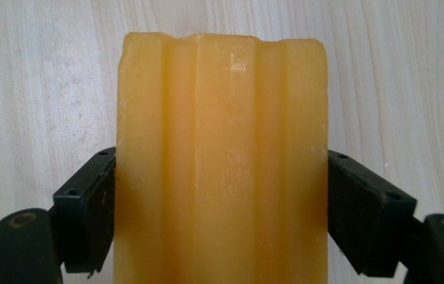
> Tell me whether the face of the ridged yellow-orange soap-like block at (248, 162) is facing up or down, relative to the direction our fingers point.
Up.
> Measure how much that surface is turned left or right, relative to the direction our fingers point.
Right by 5°.
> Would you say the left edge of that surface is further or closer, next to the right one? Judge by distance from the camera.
Closer.
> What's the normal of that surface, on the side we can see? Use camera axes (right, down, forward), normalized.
(0.20, -0.03, -0.98)
